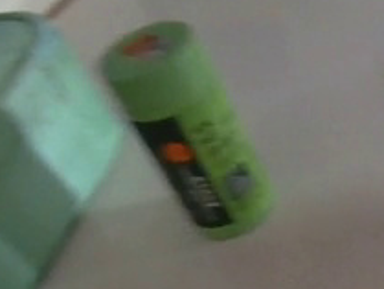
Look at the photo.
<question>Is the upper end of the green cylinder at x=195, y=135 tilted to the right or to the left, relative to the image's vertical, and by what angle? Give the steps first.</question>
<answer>Ends: upper x=133, y=31; lower x=251, y=230
Result: to the left by 31 degrees</answer>
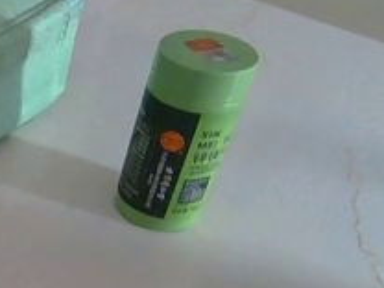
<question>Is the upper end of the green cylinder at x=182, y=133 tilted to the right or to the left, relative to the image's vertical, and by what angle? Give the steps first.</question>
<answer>Ends: upper x=217, y=32; lower x=149, y=227
Result: to the right by 19 degrees</answer>
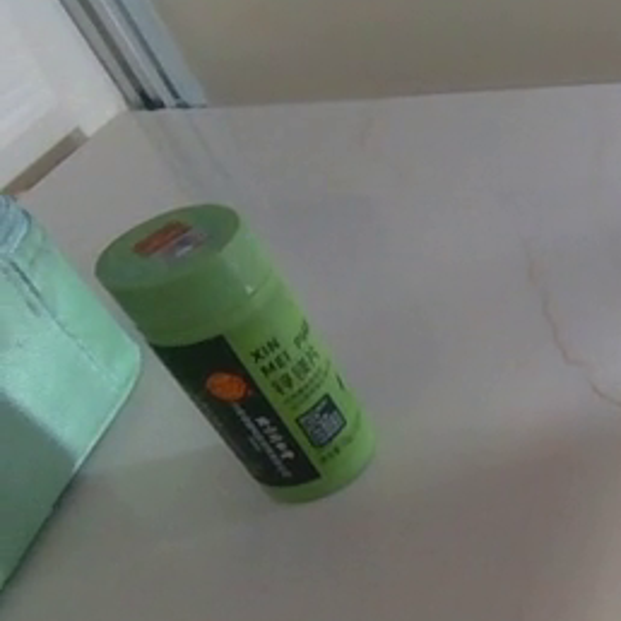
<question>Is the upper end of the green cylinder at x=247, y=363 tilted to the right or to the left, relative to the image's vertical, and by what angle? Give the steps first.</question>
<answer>Ends: upper x=153, y=217; lower x=331, y=494
Result: to the left by 33 degrees</answer>
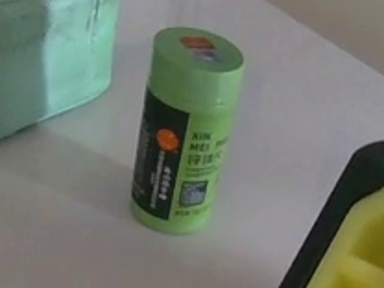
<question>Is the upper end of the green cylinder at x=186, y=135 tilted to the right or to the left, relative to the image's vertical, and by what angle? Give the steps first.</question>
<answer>Ends: upper x=208, y=32; lower x=165, y=231
Result: to the right by 12 degrees</answer>
